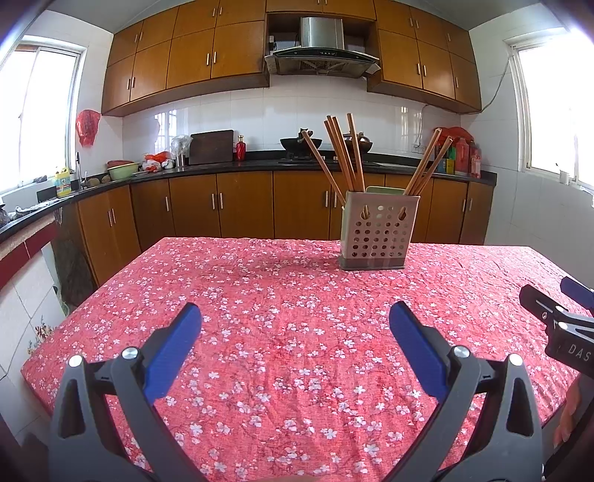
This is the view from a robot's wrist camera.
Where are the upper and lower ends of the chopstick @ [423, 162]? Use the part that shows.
[439, 128] and [405, 195]
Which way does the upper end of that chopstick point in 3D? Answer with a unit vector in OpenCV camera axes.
x=0.25, y=-0.73, z=-0.64
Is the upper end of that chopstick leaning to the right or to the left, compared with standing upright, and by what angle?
22° right
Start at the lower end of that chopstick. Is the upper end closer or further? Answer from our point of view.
closer
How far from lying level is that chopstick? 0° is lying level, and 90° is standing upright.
67°
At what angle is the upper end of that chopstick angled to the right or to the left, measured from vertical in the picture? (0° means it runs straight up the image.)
26° right
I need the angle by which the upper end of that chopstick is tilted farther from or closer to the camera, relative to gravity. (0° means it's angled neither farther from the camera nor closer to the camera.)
10° closer
